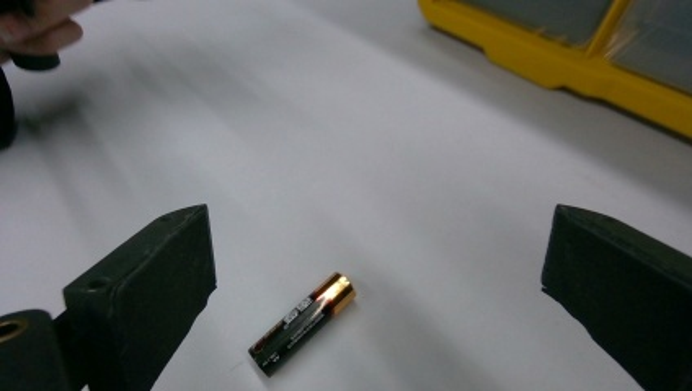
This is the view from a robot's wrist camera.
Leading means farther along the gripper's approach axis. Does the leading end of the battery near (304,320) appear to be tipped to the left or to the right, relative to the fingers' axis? to the right
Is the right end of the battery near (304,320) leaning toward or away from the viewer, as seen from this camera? away from the viewer
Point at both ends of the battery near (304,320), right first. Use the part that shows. (348,280) and (255,363)
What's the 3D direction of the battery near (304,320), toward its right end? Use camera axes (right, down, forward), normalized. [0.72, -0.54, 0.44]
